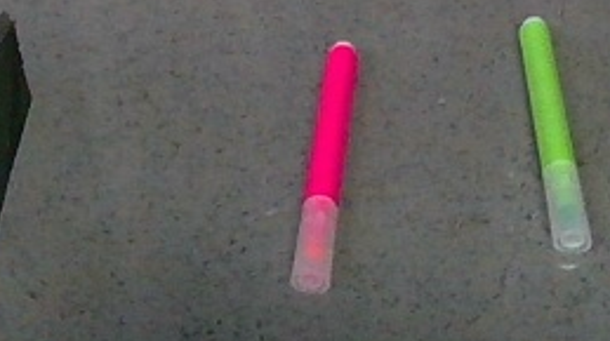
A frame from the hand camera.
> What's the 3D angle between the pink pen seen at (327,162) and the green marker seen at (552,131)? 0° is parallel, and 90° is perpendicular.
4°
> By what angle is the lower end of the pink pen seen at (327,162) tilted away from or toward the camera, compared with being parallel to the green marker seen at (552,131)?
away from the camera by 3°
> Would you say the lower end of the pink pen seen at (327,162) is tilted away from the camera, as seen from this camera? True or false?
false
